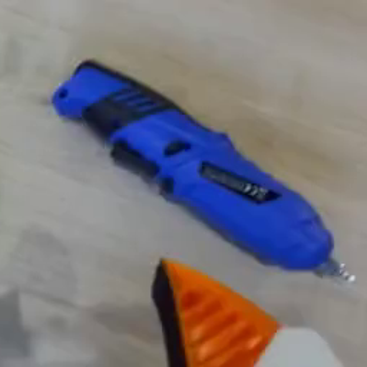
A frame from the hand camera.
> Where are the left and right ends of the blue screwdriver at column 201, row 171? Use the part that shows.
column 67, row 74 and column 352, row 281
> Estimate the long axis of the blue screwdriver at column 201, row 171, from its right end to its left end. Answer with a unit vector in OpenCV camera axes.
[-0.79, -0.61, 0.05]
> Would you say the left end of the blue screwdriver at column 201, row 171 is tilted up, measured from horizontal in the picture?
Yes
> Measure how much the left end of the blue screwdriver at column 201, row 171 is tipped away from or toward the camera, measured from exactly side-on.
3° away
